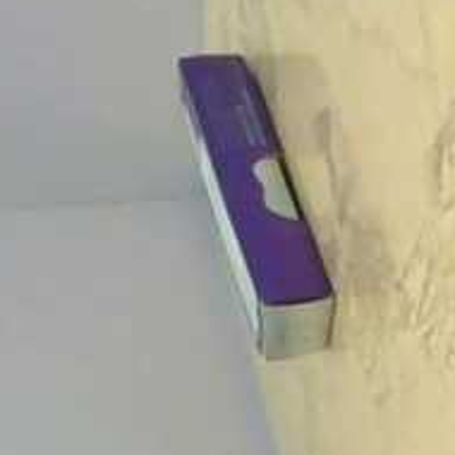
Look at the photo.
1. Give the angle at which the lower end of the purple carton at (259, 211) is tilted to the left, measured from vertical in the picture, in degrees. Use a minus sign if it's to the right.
-16
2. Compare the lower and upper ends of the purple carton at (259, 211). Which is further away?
the upper end
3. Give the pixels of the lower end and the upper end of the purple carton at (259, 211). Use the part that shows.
(301, 354) and (213, 51)
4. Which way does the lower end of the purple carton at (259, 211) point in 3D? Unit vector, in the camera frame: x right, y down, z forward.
x=0.17, y=0.73, z=-0.66
